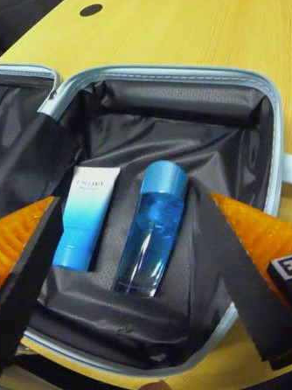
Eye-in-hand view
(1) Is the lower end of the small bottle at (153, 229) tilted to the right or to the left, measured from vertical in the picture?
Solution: To the left
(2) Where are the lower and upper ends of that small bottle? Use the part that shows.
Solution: (133, 294) and (171, 162)
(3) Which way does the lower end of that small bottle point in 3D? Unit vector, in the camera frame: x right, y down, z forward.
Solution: x=-0.22, y=0.97, z=-0.08
